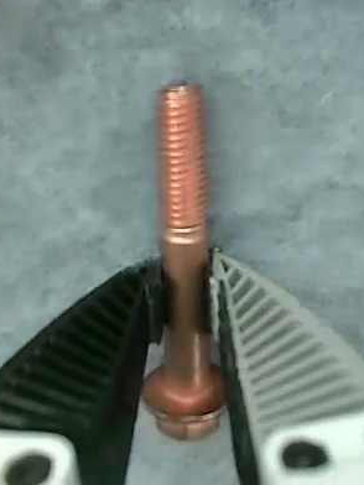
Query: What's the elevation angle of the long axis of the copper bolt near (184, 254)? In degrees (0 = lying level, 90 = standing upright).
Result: 5 degrees
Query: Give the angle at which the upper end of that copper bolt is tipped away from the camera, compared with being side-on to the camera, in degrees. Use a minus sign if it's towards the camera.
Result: -24
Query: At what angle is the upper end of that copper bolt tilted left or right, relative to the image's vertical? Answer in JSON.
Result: {"direction": "left", "degrees": 1}
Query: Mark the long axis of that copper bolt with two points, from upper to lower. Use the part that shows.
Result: (181, 84) and (188, 438)
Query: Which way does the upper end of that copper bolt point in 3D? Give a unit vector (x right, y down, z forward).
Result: (-0.02, -0.93, -0.36)
